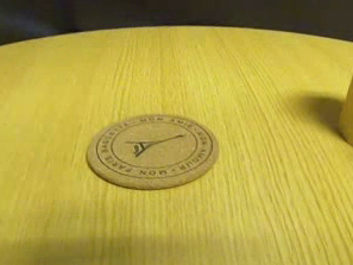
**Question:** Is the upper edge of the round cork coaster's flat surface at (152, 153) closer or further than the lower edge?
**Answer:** Further

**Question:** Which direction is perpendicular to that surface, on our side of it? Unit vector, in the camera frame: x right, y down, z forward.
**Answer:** x=0.02, y=-0.84, z=-0.55

